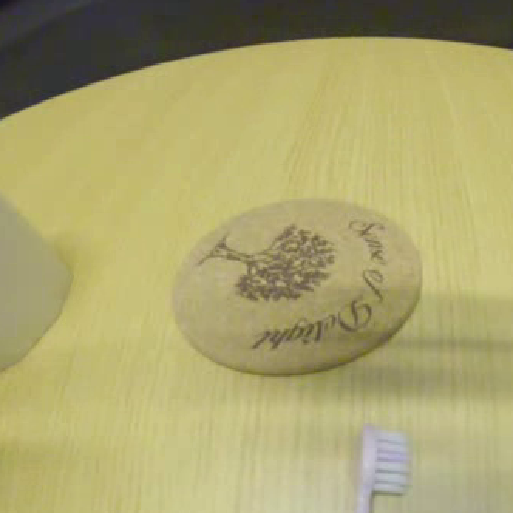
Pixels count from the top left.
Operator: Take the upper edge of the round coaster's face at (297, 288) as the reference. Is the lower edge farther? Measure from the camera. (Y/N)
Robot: N
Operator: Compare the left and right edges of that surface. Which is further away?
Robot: the left edge
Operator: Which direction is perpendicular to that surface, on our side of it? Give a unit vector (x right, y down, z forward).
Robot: (-0.18, -0.68, -0.71)
